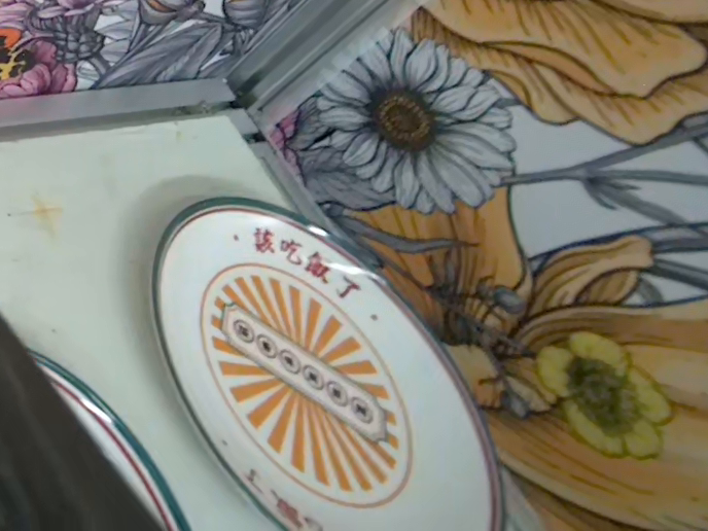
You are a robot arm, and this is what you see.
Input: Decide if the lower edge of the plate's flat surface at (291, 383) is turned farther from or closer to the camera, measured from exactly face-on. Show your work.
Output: Normal (right, down, forward): (0.65, -0.44, -0.63)
Result: Closer
